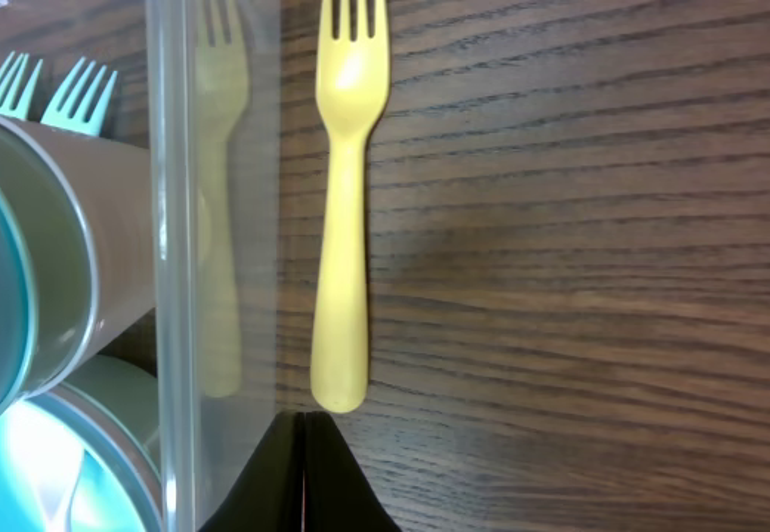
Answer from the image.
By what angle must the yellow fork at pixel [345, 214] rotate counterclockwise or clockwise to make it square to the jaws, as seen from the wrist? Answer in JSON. {"turn": "CCW", "degrees": 1}
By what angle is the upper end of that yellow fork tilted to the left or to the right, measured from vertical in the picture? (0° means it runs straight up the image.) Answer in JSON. {"direction": "right", "degrees": 2}
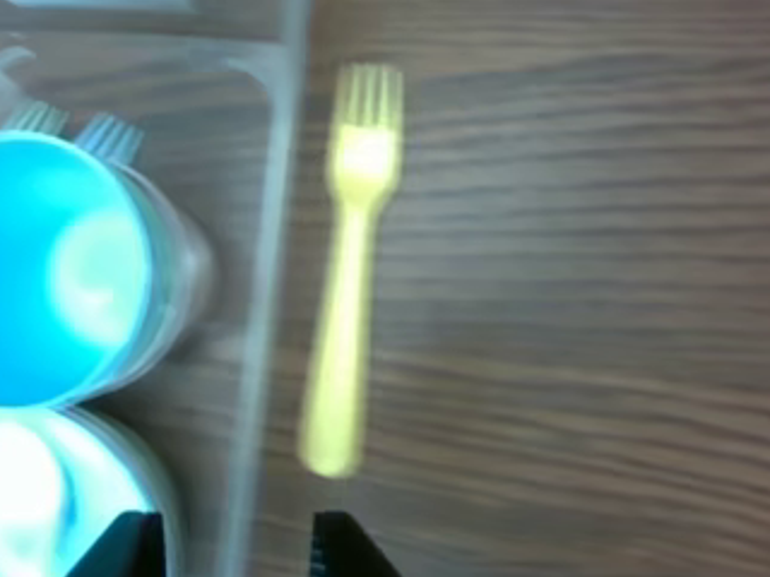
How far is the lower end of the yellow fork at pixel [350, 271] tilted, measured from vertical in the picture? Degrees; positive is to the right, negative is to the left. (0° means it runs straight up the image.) -7
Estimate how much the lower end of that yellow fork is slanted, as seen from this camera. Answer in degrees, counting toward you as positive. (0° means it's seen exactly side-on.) 1
